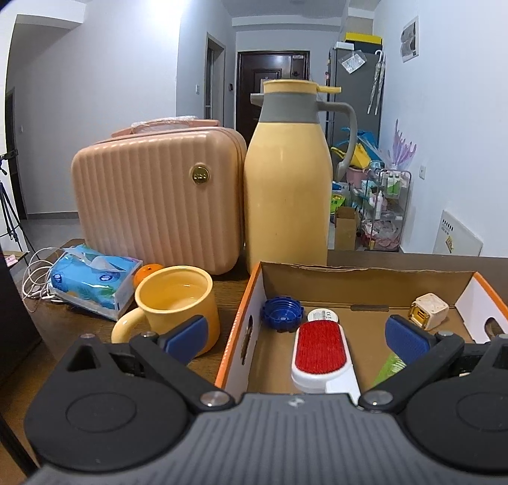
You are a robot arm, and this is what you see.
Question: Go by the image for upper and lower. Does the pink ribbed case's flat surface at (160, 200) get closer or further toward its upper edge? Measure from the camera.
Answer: Closer

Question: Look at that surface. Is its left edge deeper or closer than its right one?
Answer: Deeper

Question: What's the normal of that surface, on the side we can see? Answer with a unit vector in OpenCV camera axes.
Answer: x=-0.11, y=0.43, z=-0.90

